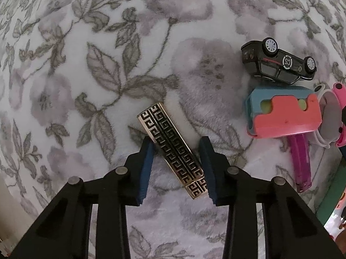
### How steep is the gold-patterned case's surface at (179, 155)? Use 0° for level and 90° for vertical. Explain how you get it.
Normal (right, down, forward): x=0.03, y=0.10, z=-0.99
Up: x=-0.04, y=0.12, z=-0.99
Result: 4 deg

